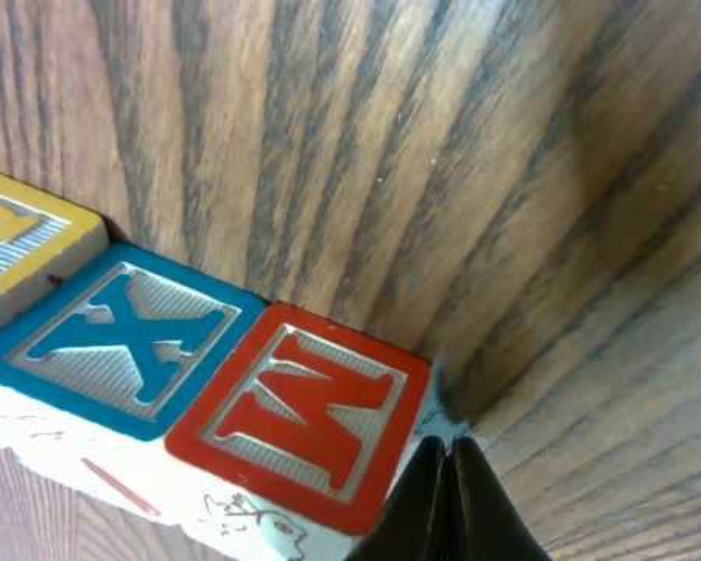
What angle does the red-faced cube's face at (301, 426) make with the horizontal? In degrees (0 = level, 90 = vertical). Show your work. Normal (right, down, forward): (0.08, -0.61, -0.79)
Up: (-0.40, 0.63, -0.67)
Result: 84°
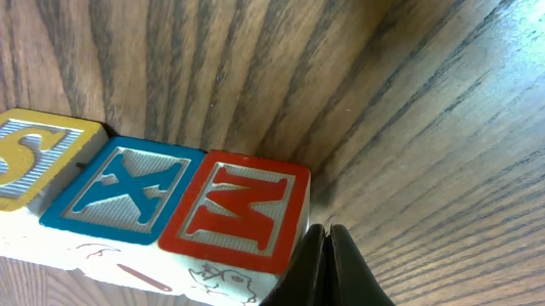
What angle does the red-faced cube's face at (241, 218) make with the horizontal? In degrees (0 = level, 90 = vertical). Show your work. Normal (right, down, forward): (-0.05, -0.63, -0.77)
Up: (-0.27, 0.73, -0.63)
Result: 88°
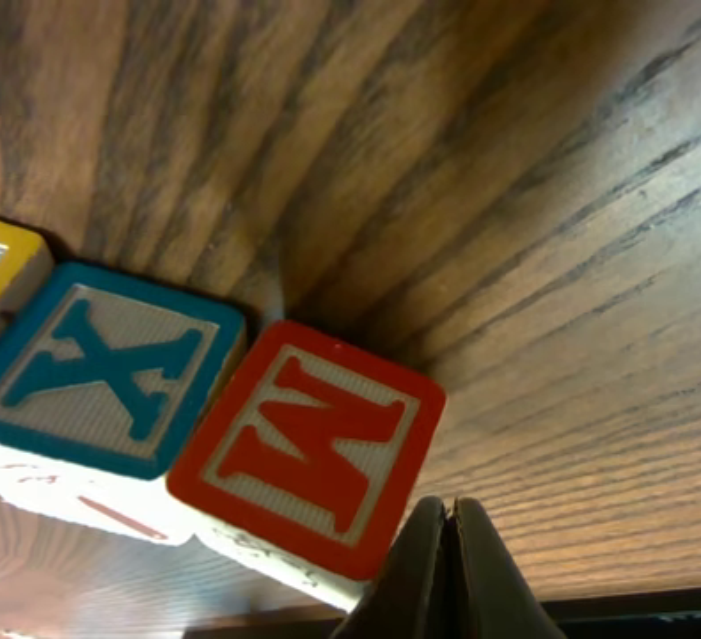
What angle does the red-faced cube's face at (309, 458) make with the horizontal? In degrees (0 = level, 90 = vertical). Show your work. Normal (right, down, forward): (0.11, -0.49, -0.86)
Up: (-0.25, 0.77, -0.59)
Result: 84°
